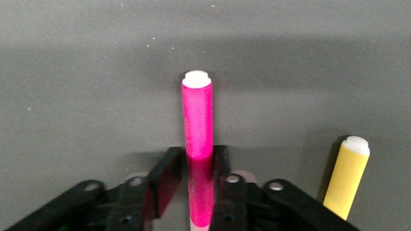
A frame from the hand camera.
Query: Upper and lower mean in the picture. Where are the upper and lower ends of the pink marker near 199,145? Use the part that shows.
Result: 195,70 and 203,230
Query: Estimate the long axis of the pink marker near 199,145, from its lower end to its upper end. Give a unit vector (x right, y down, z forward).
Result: [-0.03, -0.88, -0.47]
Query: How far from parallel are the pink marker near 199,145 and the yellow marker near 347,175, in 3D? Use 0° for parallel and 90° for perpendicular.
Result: 7°
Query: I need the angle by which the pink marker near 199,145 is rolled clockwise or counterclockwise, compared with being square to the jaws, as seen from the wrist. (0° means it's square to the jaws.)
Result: 0°
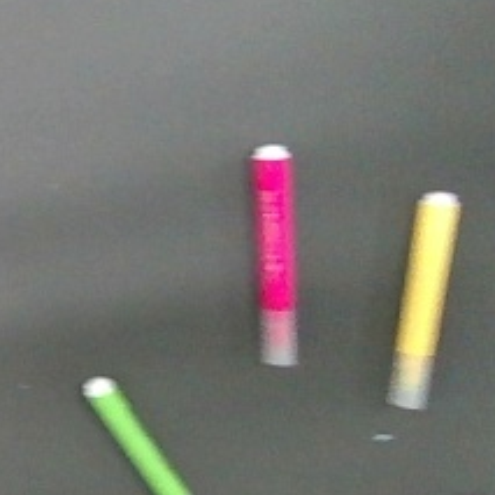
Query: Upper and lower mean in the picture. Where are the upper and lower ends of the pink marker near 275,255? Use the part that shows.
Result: 271,144 and 279,366
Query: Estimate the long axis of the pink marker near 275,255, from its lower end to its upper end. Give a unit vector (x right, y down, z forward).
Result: [-0.05, -0.95, -0.31]
